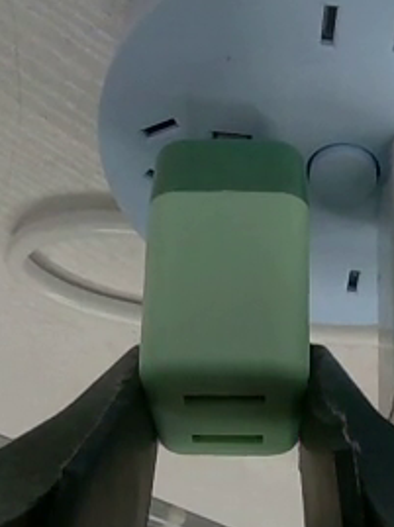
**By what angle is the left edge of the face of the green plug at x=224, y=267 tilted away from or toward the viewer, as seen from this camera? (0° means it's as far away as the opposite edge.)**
away by 4°

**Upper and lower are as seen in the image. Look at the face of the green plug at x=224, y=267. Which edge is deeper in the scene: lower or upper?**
upper

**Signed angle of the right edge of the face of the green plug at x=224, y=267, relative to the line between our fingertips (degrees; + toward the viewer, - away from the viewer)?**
2

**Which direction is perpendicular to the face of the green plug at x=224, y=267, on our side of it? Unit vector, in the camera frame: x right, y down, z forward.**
x=-0.11, y=-0.38, z=-0.92

